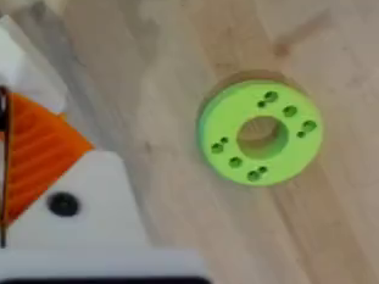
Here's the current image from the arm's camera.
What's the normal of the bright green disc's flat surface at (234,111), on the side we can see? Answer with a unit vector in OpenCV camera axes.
(0.20, 0.39, -0.90)
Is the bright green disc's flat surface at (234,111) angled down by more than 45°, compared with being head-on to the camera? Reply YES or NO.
NO
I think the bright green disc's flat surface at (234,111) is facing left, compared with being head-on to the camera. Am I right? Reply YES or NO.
NO
